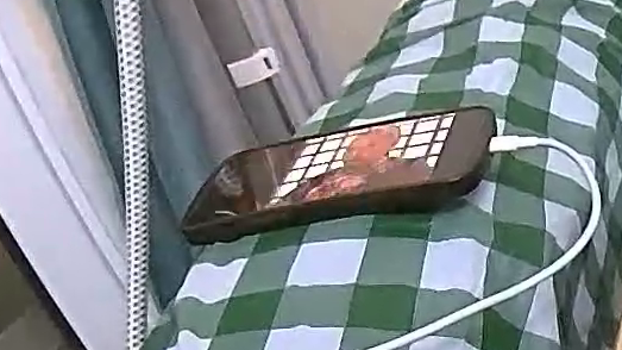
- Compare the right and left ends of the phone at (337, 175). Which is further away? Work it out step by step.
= Ends: left (178, 207); right (498, 151)
Axis, right to left (right, down, forward): (-0.90, 0.14, 0.41)
Result: Left.
